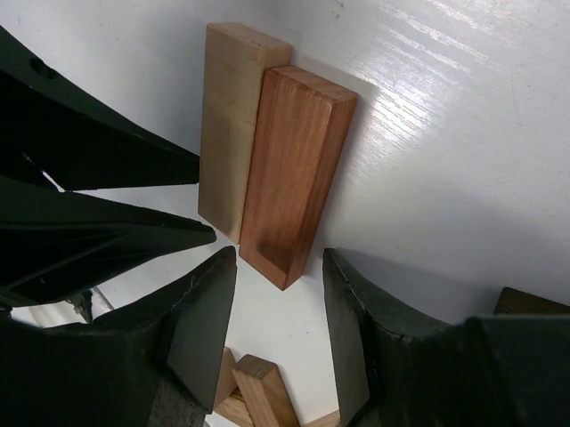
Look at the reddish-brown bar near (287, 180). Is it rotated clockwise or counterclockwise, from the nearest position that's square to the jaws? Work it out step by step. Ends: upper (312, 70); lower (264, 285)
Axis, lower to upper (right, down, forward): [0.18, -0.78, -0.60]
Fingers: [0.02, -0.77, 0.64]
Result: CW.
